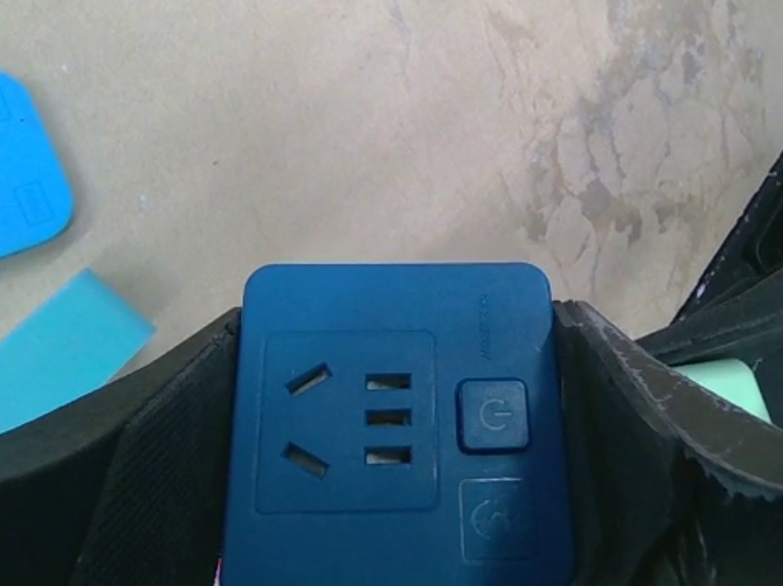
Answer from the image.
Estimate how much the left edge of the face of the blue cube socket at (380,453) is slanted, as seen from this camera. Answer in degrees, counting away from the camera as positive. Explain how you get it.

Normal (right, down, forward): (0.01, -0.39, -0.92)
Result: 0

